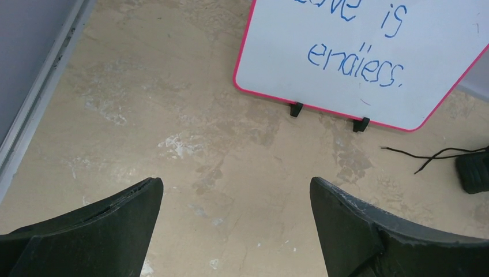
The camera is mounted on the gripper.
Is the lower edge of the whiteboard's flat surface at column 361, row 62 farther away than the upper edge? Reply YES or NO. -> YES
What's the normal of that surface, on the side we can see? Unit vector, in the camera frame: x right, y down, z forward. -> x=0.01, y=0.60, z=-0.80
